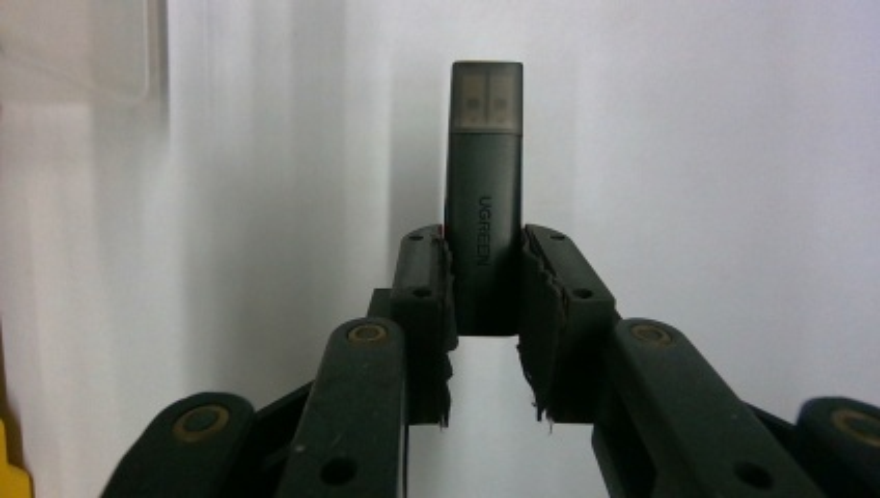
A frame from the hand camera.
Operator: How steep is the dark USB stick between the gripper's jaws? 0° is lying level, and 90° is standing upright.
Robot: 3°
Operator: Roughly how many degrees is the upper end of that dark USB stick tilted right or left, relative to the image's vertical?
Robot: 0°
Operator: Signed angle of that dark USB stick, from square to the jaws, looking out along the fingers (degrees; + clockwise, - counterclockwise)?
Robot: -1
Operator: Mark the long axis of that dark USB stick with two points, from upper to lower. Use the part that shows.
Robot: 483,62 and 484,335
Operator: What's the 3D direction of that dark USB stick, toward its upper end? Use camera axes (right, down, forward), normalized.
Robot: (-0.02, -0.99, -0.12)
